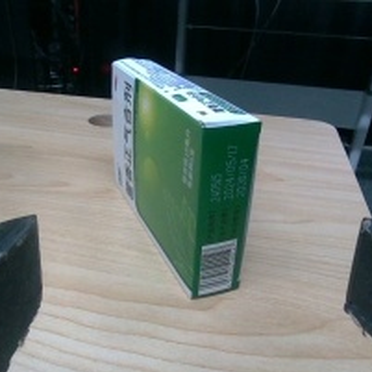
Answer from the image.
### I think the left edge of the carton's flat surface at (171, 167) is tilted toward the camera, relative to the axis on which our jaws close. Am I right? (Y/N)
N

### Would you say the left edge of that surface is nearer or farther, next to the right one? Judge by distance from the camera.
Farther.

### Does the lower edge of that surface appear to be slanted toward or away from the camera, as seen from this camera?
Away from the camera.

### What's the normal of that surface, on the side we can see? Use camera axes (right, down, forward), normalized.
(-0.91, 0.14, -0.39)

